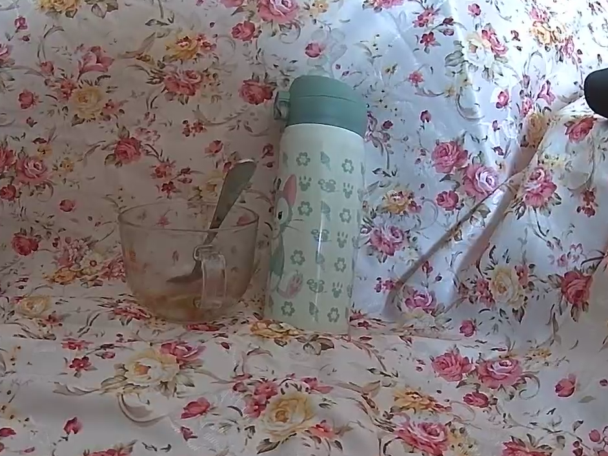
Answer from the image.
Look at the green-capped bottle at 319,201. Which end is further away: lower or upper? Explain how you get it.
Ends: upper 326,74; lower 305,330
Axis, lower to upper (right, down, forward): [0.12, -0.99, 0.09]
Result: Upper
